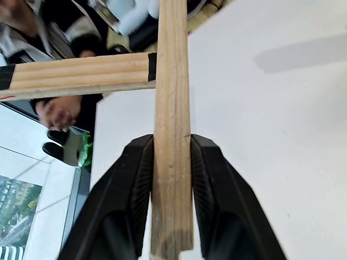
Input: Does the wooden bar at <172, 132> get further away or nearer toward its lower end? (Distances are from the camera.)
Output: Nearer
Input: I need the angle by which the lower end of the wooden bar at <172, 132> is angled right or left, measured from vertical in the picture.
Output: 0°
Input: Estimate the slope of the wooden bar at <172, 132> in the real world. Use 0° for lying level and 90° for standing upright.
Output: 12°
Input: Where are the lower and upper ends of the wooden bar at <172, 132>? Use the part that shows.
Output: <171, 259> and <172, 0>
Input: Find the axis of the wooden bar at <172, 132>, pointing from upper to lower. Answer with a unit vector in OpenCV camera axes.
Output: (0.00, 0.94, -0.35)
